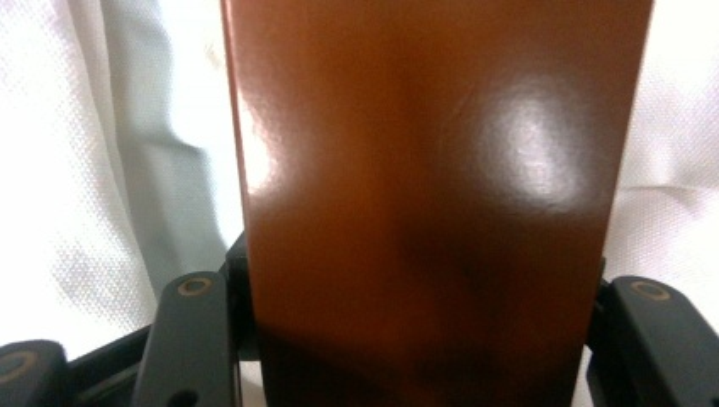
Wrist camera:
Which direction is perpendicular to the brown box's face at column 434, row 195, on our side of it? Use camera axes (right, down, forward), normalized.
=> (-0.04, 0.31, -0.95)
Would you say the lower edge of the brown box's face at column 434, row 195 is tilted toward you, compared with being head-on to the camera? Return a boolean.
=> False
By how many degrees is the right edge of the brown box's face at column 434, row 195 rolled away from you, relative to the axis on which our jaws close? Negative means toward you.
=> -3
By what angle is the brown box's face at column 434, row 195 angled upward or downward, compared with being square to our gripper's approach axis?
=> 0 deg.
